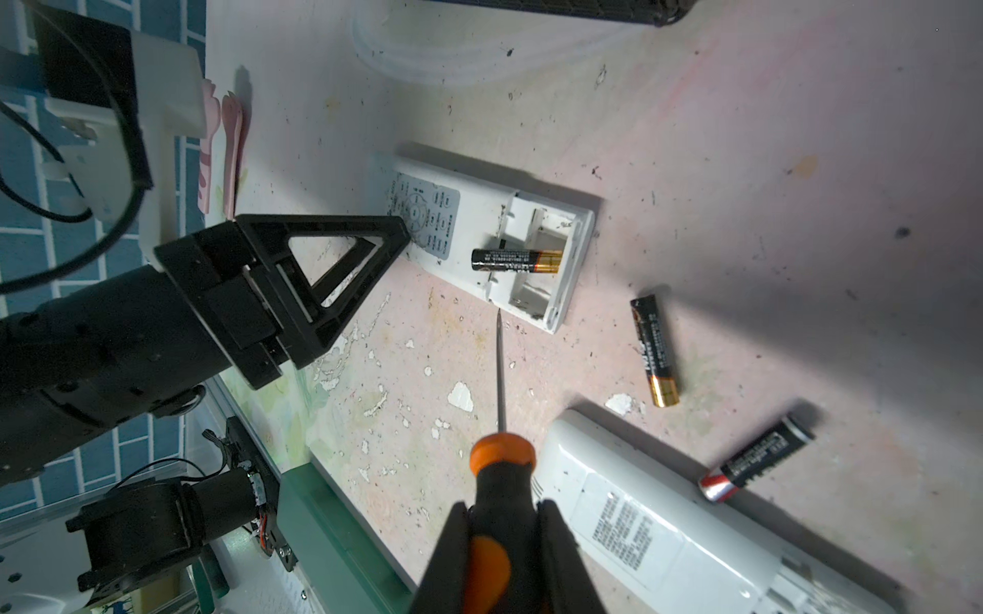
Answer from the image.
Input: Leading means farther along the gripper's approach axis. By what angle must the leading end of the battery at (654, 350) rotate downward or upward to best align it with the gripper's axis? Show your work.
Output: Ends: upper (641, 297); lower (667, 406)
Axis, lower to upper (right, down, forward): [-0.24, -0.97, 0.06]
Fingers: [0.01, -0.42, 0.91]
Result: Turn it 62° down.
